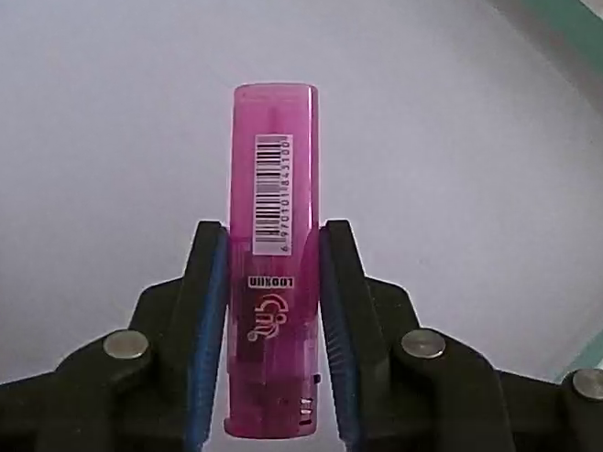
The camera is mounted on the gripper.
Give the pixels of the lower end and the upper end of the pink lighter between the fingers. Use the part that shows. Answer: <271, 438> and <279, 83>
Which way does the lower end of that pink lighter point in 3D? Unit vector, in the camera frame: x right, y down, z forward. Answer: (-0.01, 1.00, -0.09)
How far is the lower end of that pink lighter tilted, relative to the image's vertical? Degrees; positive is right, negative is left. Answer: -1
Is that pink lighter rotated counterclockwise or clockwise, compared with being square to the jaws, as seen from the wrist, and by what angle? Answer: 1 degree clockwise
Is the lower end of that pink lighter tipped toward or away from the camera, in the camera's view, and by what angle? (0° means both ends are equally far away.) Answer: 2 degrees toward
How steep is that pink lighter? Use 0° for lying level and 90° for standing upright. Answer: 11 degrees
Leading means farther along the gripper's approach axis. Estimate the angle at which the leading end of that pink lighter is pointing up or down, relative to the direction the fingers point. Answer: 56 degrees up
